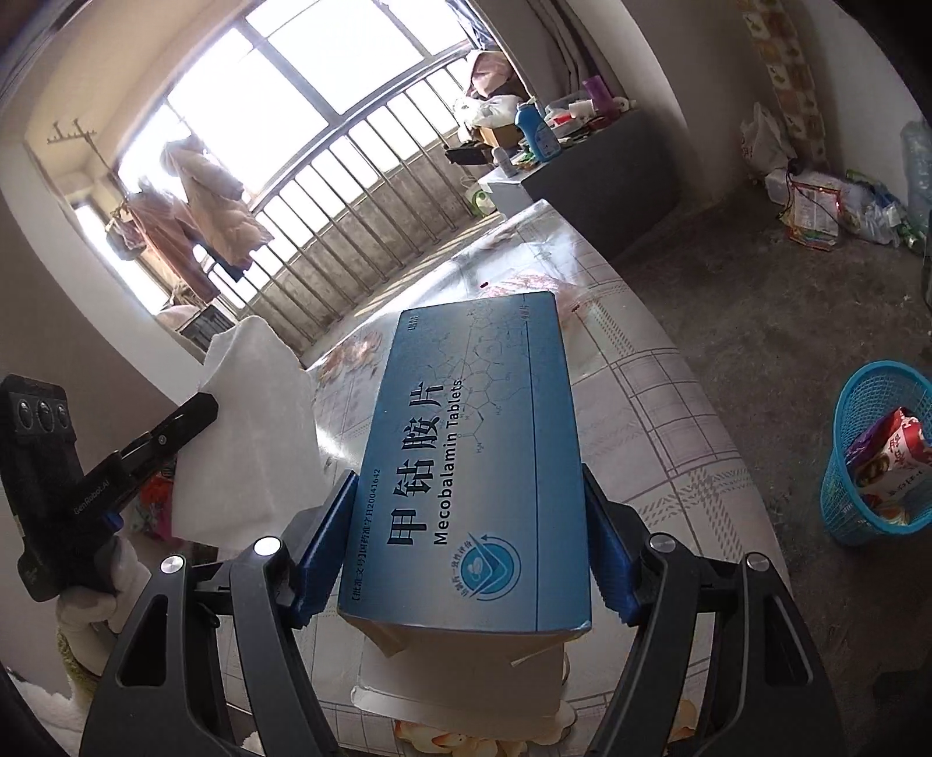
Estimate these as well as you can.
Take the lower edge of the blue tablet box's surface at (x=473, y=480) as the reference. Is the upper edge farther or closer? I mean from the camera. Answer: farther
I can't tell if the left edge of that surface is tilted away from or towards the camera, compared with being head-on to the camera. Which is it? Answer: away from the camera
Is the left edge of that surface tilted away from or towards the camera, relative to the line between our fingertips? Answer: away from the camera
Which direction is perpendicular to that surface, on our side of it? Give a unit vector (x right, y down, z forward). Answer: x=-0.20, y=-0.66, z=-0.73
